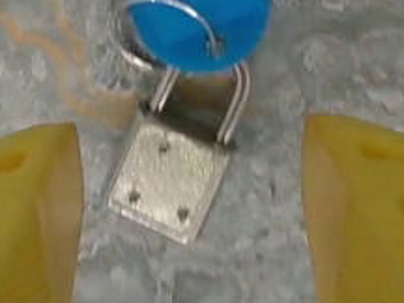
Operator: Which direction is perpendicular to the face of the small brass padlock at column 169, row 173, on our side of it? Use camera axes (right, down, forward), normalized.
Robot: [-0.13, 0.41, -0.90]
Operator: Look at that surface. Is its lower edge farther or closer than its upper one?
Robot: farther
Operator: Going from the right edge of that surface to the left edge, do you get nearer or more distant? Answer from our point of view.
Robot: more distant
